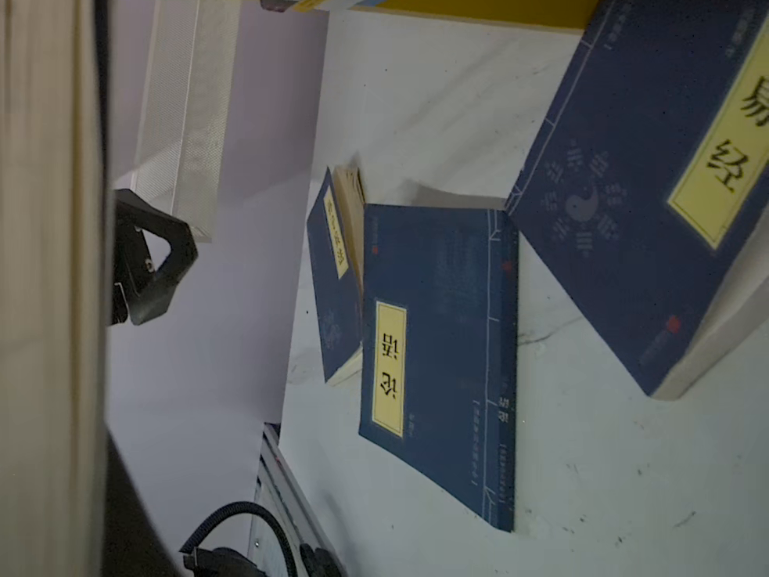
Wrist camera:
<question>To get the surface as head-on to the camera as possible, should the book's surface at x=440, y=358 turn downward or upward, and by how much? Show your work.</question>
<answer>Normal (right, down, forward): [-0.83, -0.08, -0.56]
Result: Turn it 5° downward.</answer>
